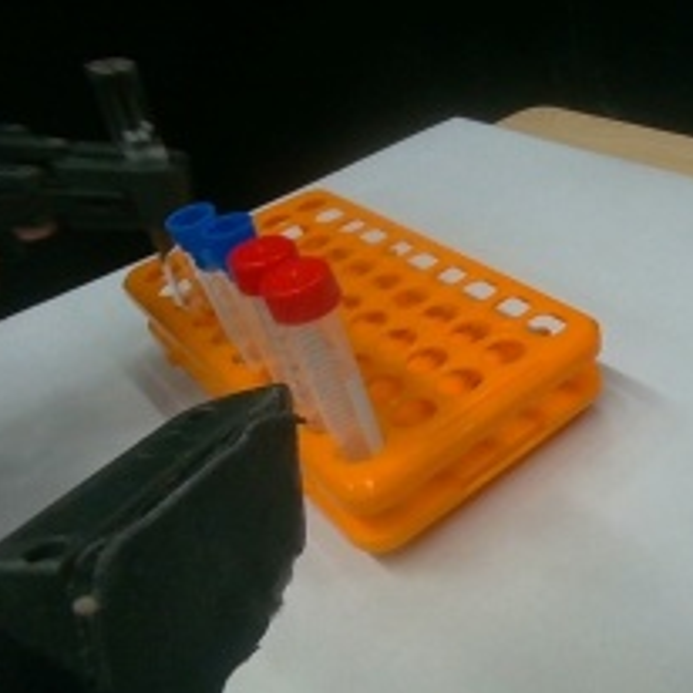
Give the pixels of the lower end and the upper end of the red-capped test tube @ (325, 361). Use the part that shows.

(366, 458) and (283, 261)

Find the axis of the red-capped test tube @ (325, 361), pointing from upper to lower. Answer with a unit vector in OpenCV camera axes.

x=0.27, y=0.73, z=0.63

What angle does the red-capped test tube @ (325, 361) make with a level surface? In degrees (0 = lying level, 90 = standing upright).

84°

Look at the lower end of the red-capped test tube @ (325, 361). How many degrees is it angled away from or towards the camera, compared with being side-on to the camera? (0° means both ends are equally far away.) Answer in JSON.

{"direction": "away", "degrees": 40}

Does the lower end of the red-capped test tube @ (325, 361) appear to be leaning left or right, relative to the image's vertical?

right

